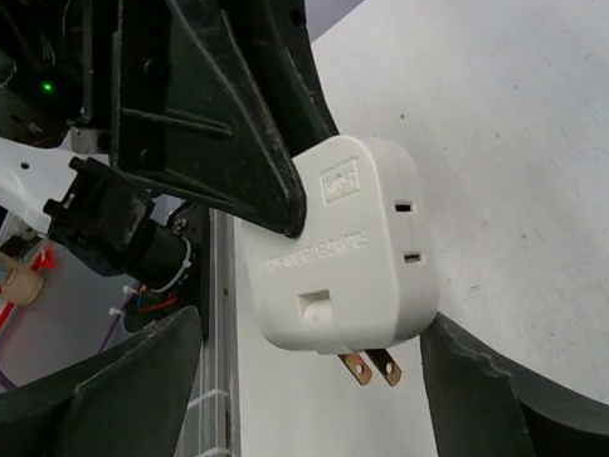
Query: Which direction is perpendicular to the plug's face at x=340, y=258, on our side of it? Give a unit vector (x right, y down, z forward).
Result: [-0.76, 0.06, -0.65]
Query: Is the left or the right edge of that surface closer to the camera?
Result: The right edge
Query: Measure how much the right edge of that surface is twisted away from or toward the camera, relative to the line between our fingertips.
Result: 46 deg toward the camera
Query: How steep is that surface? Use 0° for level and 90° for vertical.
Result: 35 deg
